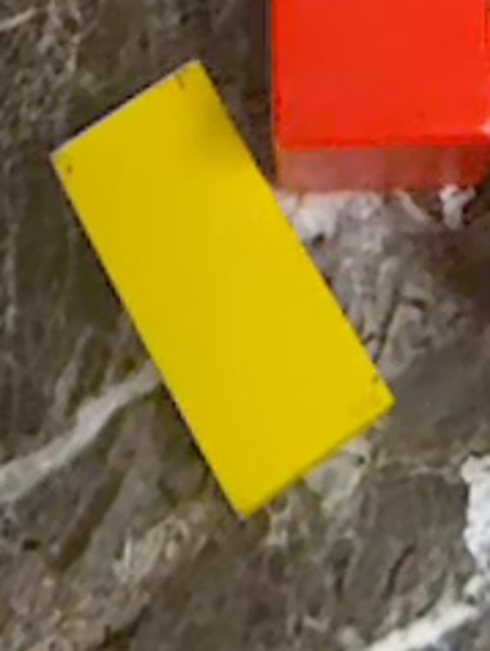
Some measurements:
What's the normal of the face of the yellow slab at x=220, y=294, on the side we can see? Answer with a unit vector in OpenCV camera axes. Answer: (-0.06, -0.10, -0.99)
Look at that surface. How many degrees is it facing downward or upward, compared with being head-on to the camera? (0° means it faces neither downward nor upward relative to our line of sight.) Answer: 7 degrees upward.
